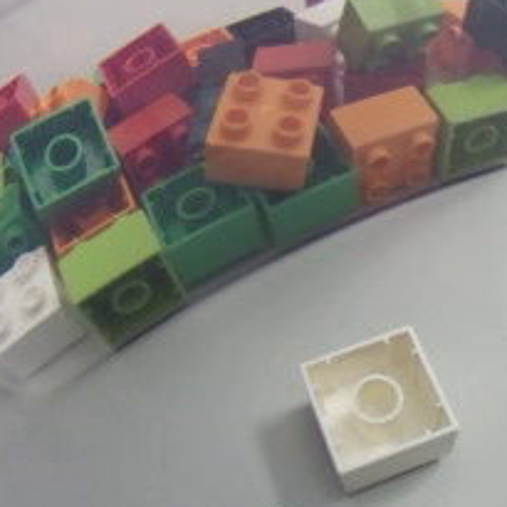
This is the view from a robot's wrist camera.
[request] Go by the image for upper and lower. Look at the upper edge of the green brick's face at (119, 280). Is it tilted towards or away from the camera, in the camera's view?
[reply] towards the camera
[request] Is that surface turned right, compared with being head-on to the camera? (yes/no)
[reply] yes
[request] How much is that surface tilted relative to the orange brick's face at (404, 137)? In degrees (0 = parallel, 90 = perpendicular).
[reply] 4°
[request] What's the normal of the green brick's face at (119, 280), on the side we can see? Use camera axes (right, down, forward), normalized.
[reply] x=0.41, y=0.66, z=-0.63
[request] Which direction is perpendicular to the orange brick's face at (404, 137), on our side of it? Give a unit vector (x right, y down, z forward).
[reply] x=0.36, y=0.71, z=-0.60
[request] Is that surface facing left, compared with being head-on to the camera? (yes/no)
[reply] no
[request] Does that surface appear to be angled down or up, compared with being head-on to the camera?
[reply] down
